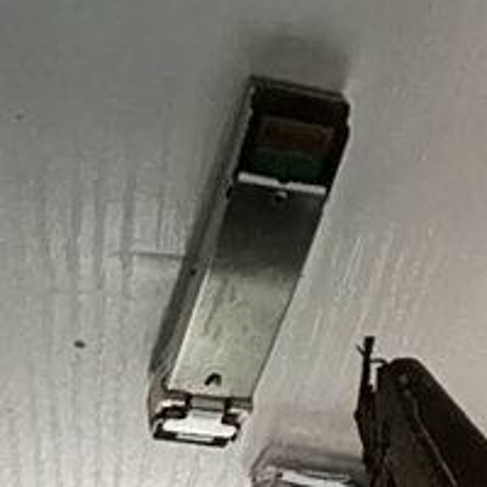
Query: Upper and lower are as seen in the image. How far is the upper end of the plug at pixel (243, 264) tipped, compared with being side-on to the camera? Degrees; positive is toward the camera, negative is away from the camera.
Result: 35
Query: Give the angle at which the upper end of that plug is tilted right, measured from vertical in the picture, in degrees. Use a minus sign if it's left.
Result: 20
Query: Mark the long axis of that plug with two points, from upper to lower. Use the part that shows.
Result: (306, 82) and (175, 444)
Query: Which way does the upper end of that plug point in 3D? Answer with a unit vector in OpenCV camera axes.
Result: [0.28, -0.80, -0.53]
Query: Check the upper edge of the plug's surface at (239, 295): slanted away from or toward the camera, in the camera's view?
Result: Toward.
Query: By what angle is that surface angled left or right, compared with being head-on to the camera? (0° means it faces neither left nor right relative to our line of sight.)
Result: Right by 5 degrees.
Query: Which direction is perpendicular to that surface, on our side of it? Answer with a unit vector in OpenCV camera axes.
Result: [0.08, 0.58, -0.81]
